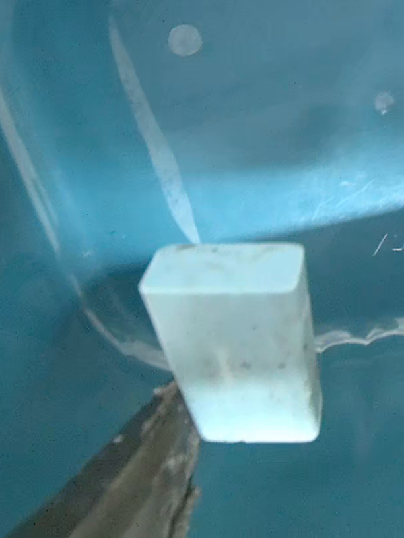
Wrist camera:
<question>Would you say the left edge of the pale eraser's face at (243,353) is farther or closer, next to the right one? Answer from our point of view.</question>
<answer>farther</answer>
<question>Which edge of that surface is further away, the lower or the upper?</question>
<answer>lower</answer>
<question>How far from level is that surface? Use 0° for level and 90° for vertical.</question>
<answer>11 degrees</answer>
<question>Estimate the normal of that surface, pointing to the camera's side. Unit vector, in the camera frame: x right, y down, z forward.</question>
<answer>x=-0.33, y=0.65, z=-0.68</answer>
